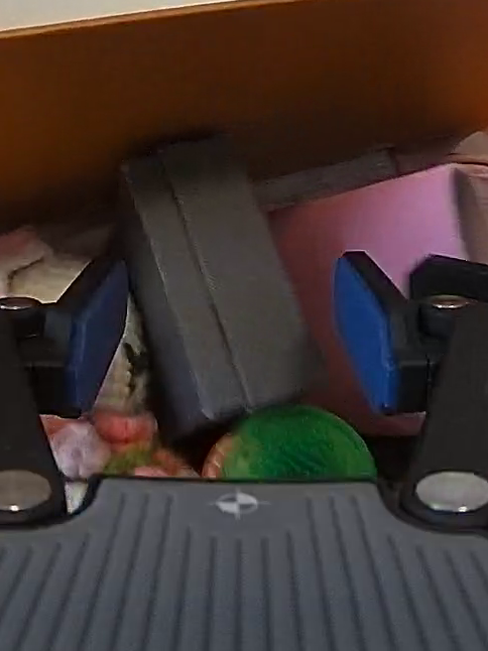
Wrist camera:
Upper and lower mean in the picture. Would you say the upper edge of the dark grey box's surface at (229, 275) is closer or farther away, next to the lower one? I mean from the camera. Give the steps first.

Normal (right, down, forward): [0.15, -0.31, -0.94]
Result: Farther away.

